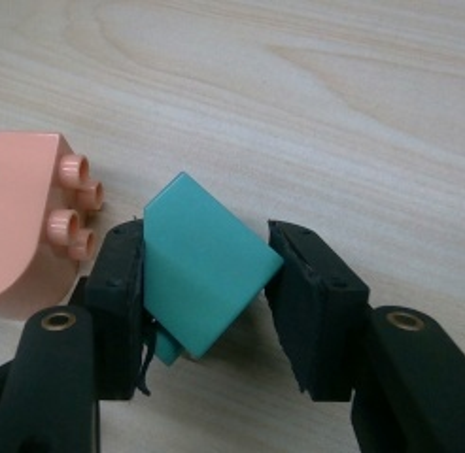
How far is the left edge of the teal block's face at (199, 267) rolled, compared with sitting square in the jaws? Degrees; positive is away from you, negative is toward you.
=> 6
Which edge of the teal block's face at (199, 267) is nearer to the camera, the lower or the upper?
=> The lower edge.
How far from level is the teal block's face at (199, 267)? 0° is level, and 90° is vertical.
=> 3°.
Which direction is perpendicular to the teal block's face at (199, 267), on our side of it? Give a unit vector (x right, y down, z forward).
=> (0.04, -0.27, -0.96)
